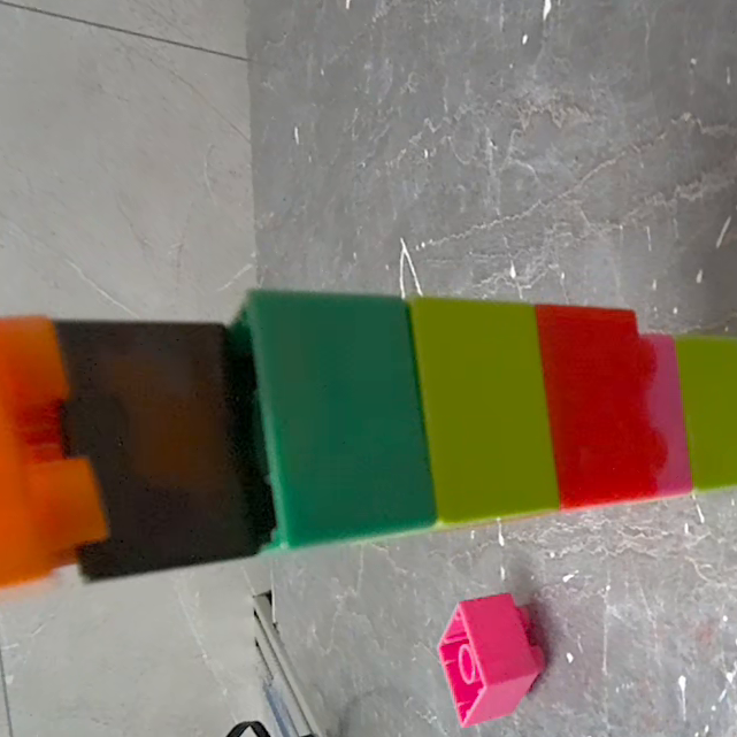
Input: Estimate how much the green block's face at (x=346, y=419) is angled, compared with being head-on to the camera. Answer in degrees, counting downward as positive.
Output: -8
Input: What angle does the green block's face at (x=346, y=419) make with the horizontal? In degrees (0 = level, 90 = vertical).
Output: 89 deg.
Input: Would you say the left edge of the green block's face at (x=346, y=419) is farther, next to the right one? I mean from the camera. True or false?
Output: False.
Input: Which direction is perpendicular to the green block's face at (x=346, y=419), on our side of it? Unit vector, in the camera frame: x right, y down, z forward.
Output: [0.27, -0.19, -0.94]
